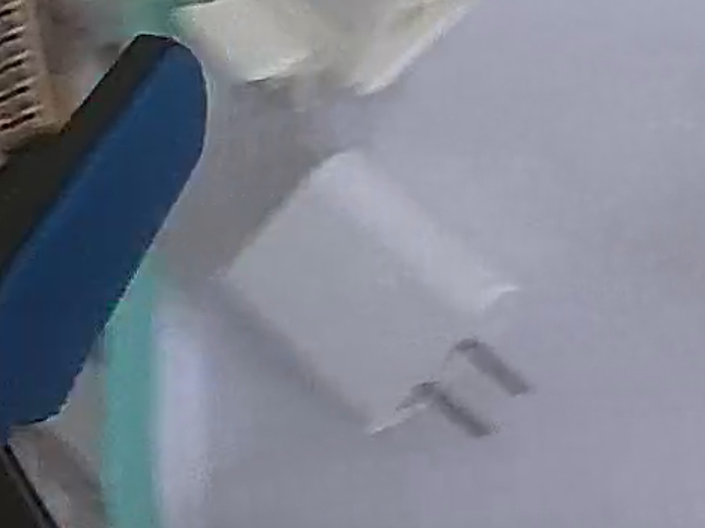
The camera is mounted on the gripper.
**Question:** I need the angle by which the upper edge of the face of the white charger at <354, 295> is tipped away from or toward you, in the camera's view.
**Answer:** 2 deg toward me

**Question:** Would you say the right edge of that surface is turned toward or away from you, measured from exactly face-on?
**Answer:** toward me

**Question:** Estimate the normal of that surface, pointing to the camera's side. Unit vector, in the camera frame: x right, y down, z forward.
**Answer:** (-0.31, 0.00, -0.95)

